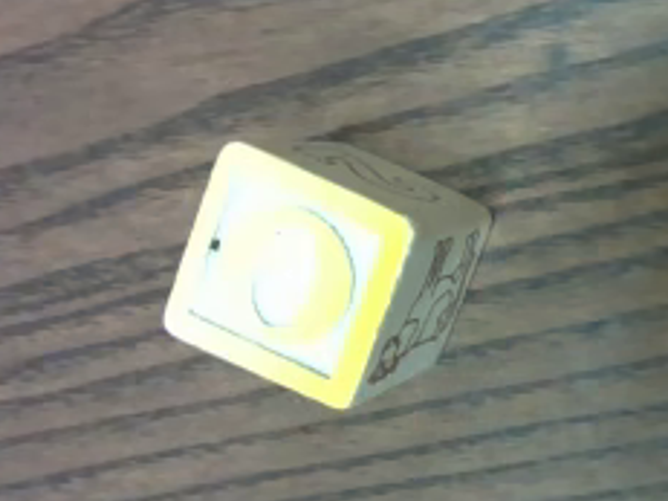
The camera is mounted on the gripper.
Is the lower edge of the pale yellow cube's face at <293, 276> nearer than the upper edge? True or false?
false
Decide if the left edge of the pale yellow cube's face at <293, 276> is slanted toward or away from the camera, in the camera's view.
away from the camera
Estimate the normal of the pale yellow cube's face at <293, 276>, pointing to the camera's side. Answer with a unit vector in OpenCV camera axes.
(-0.46, 0.15, -0.87)
